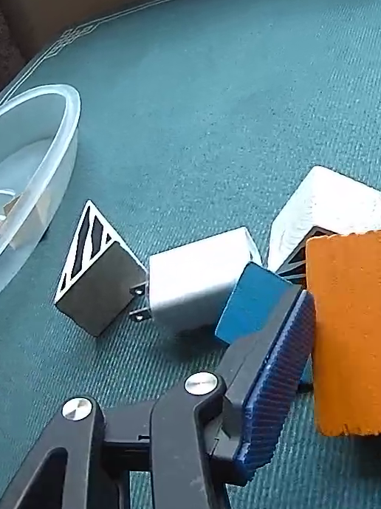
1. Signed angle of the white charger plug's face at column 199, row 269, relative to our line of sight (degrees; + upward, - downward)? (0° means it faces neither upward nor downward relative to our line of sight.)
35
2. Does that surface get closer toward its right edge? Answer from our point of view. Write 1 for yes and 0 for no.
1
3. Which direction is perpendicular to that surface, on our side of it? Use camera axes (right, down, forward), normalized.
(-0.43, -0.55, -0.71)
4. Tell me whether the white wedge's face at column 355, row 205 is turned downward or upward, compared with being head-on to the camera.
upward
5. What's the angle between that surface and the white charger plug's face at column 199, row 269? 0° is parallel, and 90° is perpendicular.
41°
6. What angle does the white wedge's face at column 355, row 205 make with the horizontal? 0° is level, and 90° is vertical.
44°
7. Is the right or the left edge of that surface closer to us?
the left edge
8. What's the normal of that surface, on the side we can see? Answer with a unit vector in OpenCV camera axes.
(0.25, -0.48, -0.84)
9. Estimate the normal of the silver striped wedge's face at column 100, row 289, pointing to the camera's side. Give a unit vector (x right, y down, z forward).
(0.50, 0.44, -0.74)
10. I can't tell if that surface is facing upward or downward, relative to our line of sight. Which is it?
downward
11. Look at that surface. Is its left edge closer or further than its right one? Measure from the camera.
closer
